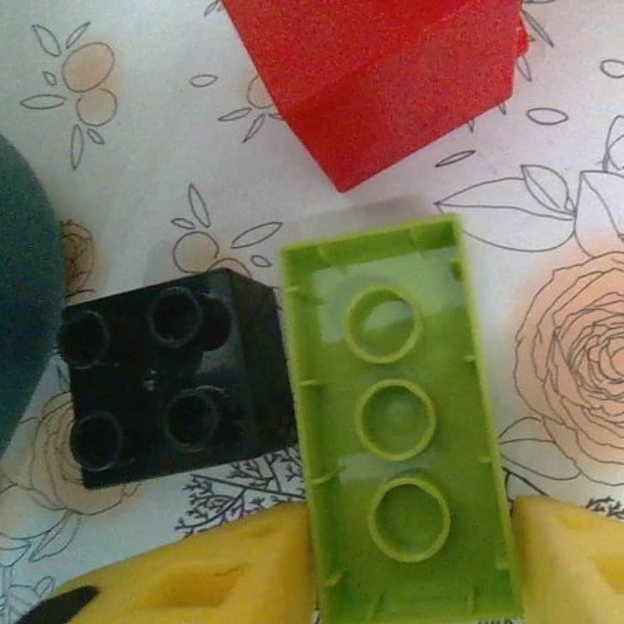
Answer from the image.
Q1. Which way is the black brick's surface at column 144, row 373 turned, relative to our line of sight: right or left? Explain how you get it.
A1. Normal (right, down, forward): x=-0.26, y=-0.11, z=-0.96
Result: left

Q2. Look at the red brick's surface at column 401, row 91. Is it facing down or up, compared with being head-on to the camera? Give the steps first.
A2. Normal (right, down, forward): x=0.40, y=0.87, z=-0.29
Result: down

